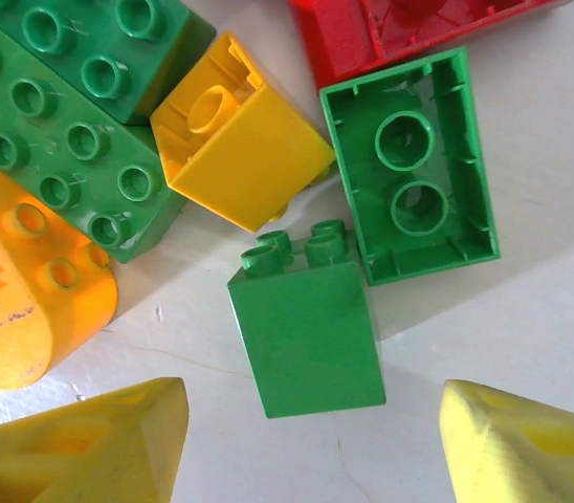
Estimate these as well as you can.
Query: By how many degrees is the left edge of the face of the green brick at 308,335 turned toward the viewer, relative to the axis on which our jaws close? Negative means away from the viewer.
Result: -5
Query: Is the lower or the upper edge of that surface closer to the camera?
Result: Upper.
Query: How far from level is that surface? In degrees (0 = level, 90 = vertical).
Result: 1 deg.
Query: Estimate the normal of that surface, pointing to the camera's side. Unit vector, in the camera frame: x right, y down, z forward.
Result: x=-0.14, y=0.29, z=-0.94
